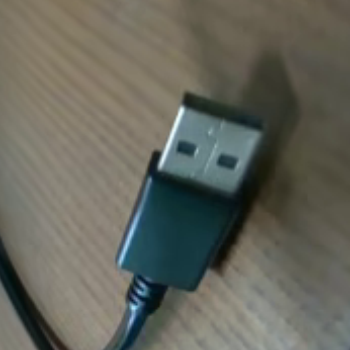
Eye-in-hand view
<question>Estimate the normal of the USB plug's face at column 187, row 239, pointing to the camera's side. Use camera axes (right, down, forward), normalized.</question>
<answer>(-0.05, 0.47, -0.88)</answer>
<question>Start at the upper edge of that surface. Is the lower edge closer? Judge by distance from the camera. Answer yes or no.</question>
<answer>no</answer>
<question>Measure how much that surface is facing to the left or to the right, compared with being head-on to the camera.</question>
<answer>to the left by 3°</answer>
